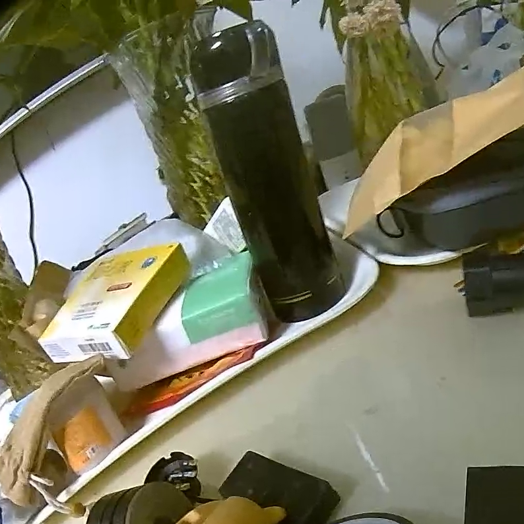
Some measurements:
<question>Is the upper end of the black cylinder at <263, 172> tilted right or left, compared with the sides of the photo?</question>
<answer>left</answer>
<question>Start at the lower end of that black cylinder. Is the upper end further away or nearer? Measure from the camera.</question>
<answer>nearer</answer>
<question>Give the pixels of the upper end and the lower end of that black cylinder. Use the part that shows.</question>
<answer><227, 29> and <311, 317></answer>
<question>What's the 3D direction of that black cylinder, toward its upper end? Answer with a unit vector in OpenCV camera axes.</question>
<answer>x=-0.36, y=-0.87, z=-0.34</answer>
